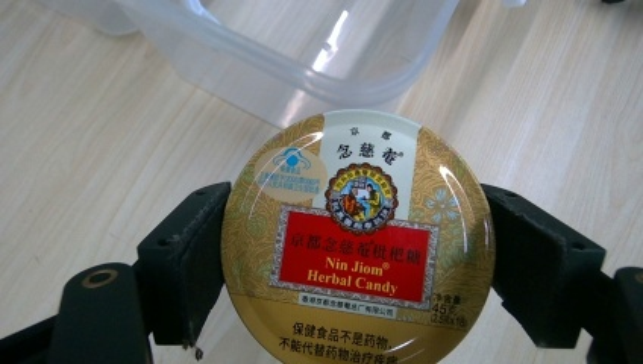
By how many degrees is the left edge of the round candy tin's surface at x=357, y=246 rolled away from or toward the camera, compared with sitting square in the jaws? 2° away from the camera
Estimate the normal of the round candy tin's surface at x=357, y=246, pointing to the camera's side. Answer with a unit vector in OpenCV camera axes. [-0.04, -0.06, -1.00]
